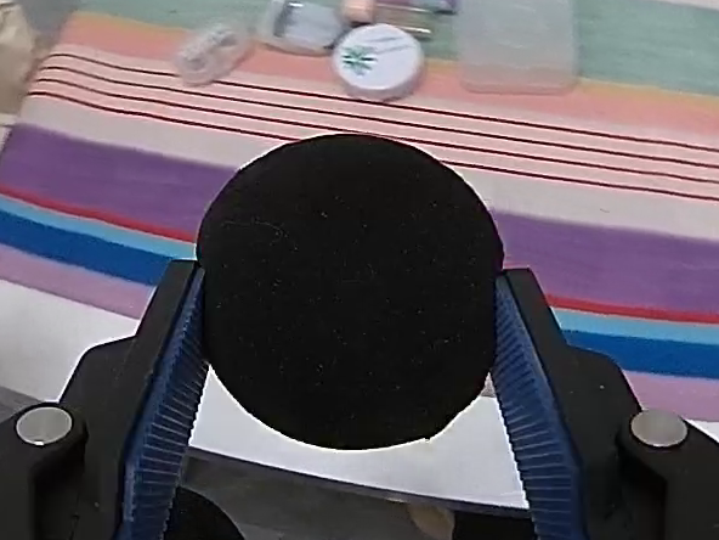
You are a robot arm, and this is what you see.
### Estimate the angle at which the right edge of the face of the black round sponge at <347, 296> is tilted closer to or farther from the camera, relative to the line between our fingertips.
3 degrees closer

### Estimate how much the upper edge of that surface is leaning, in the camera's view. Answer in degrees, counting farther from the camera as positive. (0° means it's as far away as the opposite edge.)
7

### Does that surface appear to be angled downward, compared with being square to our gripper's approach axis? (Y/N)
N

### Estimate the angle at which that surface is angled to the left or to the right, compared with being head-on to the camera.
2 degrees left

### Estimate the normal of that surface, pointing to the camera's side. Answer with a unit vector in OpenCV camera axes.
(-0.02, -0.16, -0.99)

